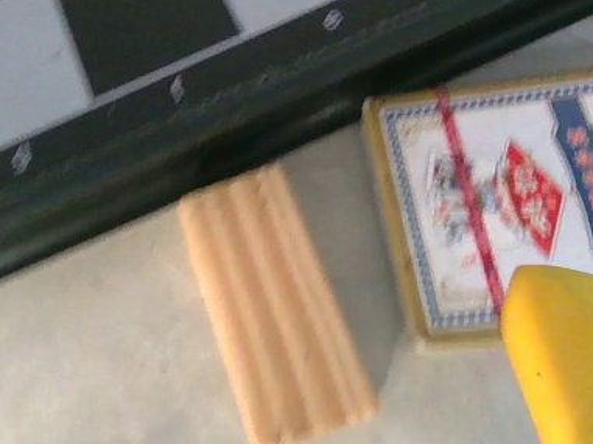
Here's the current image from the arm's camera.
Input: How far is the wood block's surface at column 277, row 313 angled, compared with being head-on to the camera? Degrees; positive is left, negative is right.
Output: 5
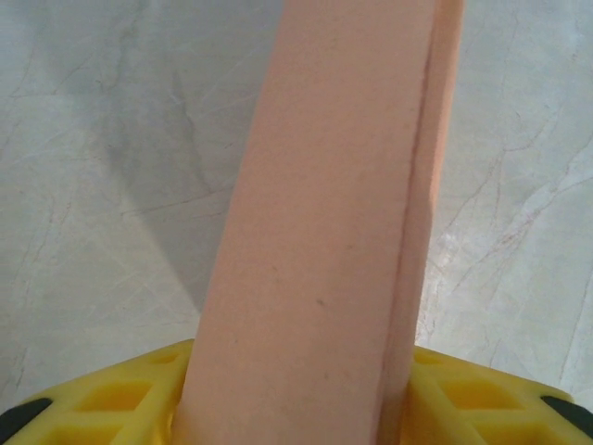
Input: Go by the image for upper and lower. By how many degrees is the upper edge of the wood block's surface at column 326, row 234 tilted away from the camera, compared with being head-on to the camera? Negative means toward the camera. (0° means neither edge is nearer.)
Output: 6
